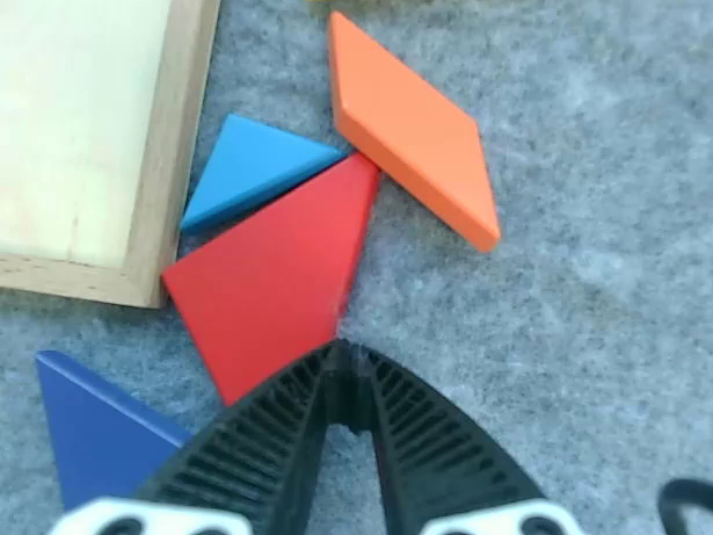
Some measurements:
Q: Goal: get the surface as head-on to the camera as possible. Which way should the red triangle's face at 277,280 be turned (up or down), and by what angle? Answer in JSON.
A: {"turn": "down", "degrees": 6}
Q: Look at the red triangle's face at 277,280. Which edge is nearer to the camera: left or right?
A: right
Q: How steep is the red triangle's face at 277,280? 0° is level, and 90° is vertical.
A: 1 degree
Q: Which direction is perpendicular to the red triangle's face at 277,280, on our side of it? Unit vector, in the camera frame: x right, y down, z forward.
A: (-0.14, -0.12, -0.98)
